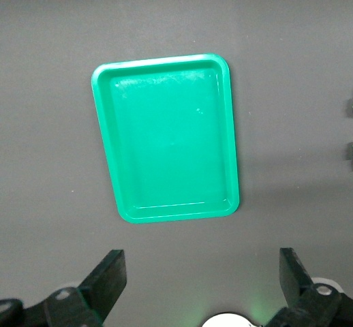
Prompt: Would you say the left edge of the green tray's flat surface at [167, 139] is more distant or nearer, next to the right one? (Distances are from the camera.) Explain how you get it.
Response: Normal (right, down, forward): x=-0.15, y=0.25, z=-0.96
Result: More distant

